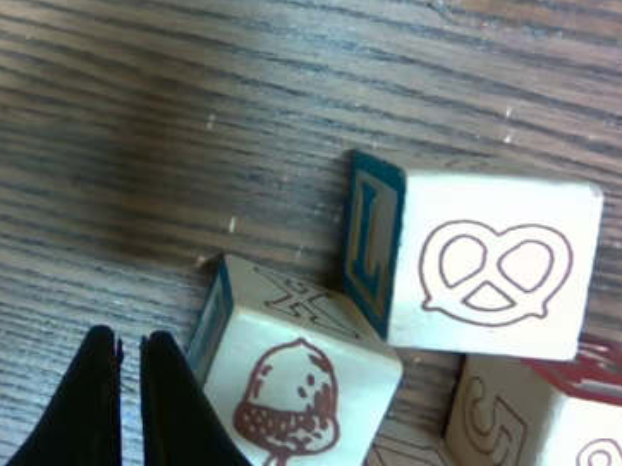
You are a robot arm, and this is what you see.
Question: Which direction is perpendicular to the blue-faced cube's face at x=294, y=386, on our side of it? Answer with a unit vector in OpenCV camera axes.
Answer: x=0.20, y=0.22, z=-0.96

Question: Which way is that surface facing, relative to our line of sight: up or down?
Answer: down

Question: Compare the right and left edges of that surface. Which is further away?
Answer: right

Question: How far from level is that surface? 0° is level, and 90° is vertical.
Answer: 3°

